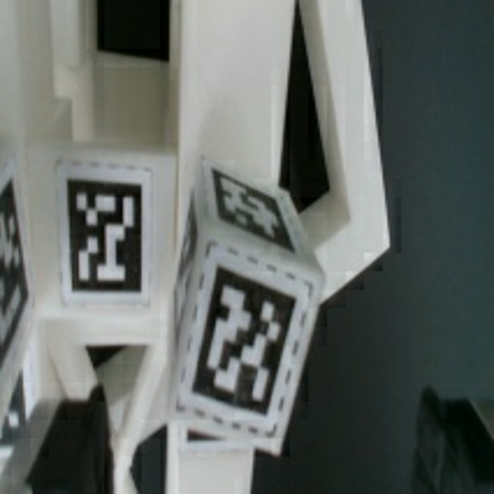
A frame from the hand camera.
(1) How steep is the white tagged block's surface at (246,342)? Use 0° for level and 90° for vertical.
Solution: 3 degrees
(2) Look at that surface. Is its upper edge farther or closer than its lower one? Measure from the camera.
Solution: closer
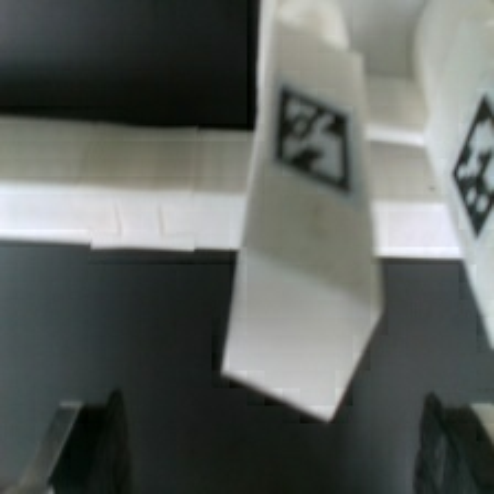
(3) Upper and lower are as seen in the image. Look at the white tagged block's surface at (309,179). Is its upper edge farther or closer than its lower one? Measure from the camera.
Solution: farther
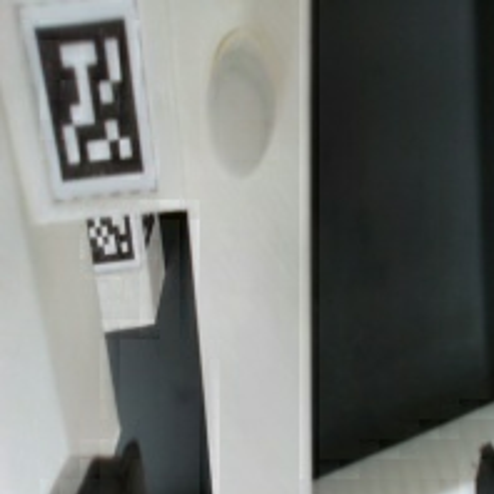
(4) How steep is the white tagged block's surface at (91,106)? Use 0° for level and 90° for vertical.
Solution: 1 degree
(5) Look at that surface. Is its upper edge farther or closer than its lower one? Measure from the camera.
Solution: closer
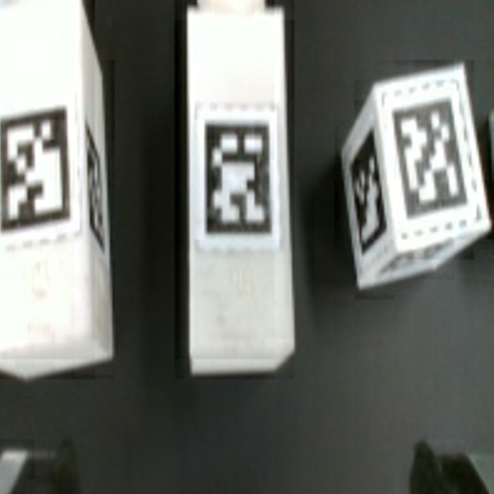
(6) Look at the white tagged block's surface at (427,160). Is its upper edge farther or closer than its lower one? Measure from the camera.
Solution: farther
